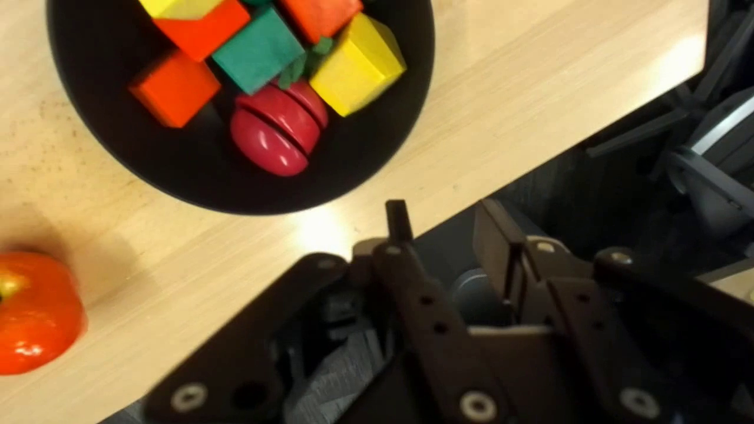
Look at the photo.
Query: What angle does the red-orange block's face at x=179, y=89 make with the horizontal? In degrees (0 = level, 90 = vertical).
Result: 40°
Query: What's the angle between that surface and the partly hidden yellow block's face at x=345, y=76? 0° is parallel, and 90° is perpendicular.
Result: 80°
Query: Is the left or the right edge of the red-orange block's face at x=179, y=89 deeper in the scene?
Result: The right edge
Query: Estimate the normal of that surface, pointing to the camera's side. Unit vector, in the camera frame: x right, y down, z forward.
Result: x=0.78, y=0.19, z=-0.59
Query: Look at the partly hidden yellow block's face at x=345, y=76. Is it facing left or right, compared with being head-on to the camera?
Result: Left
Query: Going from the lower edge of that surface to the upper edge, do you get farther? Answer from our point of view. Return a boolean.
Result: False
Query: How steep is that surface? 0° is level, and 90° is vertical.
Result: 41°
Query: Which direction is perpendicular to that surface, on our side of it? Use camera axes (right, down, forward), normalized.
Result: x=-0.41, y=0.69, z=-0.60
